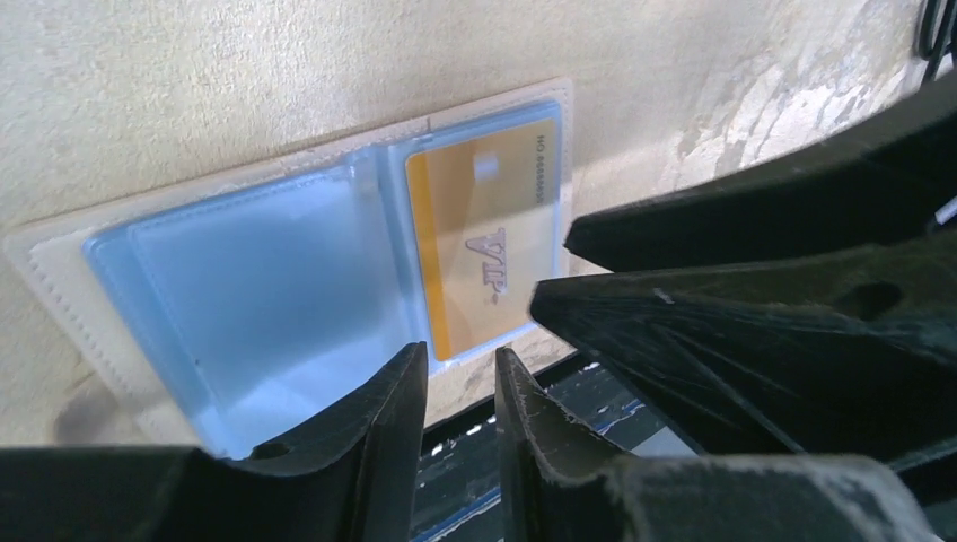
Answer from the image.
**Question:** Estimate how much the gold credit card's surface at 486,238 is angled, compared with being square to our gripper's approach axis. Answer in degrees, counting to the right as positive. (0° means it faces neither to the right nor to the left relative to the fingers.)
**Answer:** 35

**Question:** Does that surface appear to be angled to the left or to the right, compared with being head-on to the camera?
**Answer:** to the right

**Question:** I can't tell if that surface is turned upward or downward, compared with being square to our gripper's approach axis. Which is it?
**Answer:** upward

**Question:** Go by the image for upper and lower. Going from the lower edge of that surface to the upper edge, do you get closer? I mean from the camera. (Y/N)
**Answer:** Y

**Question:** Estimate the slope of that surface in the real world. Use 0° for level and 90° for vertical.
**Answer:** 2°

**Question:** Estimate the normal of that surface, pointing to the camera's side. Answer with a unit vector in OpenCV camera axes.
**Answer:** [0.56, 0.47, -0.69]

